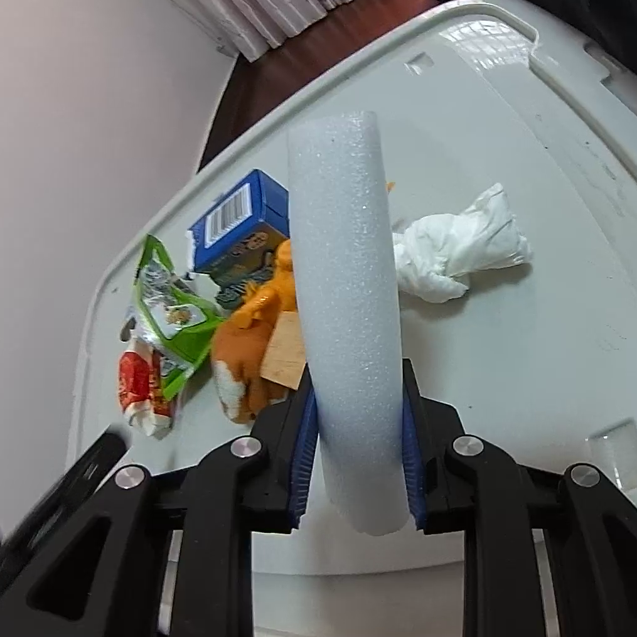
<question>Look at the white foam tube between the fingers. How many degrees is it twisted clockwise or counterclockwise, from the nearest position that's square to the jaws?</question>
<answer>4° counterclockwise</answer>
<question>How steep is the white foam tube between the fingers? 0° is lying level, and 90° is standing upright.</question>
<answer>33°</answer>
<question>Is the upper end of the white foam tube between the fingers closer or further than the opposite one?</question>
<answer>Closer</answer>
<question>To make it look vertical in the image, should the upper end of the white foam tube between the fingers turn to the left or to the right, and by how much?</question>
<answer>Turn it 4° to the right</answer>
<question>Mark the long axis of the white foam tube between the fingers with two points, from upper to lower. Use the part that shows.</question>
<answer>(338, 113) and (368, 536)</answer>
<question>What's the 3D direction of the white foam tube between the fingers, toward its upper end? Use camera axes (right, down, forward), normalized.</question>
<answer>[-0.08, -0.97, -0.21]</answer>
